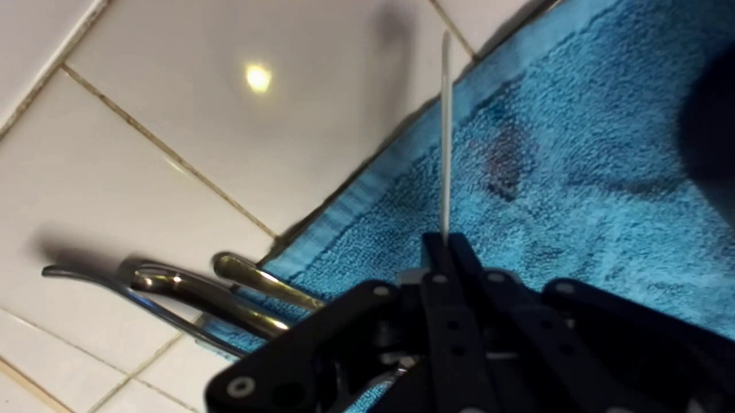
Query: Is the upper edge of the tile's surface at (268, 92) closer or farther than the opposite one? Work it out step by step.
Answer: Normal (right, down, forward): (0.09, 0.45, -0.89)
Result: Closer.
